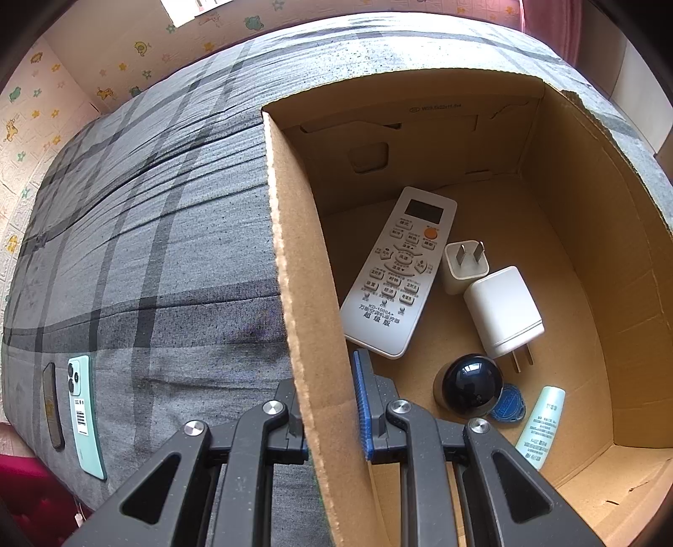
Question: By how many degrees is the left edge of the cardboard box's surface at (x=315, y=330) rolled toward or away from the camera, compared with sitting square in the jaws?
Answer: Toward by 62 degrees

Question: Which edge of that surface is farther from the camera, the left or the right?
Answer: Right

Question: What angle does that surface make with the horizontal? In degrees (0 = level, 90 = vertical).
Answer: 76 degrees

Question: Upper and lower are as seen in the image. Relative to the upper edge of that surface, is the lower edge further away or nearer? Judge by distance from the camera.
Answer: Nearer

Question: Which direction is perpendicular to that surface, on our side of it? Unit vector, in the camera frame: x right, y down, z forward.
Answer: x=0.90, y=-0.36, z=-0.26

